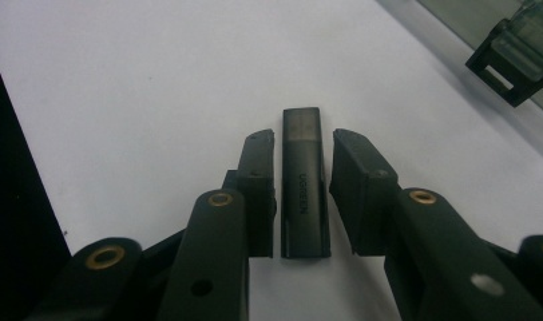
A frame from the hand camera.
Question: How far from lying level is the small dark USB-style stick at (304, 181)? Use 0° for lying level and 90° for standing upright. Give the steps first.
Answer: Ends: upper (303, 108); lower (305, 257)
Axis, lower to upper (right, down, forward): x=0.02, y=-0.95, z=0.32
Up: x=-0.15, y=-0.29, z=-0.94
Result: 2°

